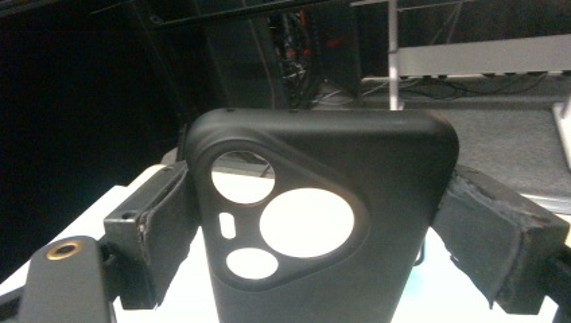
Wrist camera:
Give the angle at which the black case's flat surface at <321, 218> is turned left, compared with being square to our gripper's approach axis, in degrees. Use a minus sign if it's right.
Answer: 1
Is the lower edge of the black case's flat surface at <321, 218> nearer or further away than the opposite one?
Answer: further away
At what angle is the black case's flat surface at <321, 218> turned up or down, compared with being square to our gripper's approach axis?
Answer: 4° down
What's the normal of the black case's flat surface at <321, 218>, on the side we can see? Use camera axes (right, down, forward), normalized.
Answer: (-0.01, 0.38, -0.92)
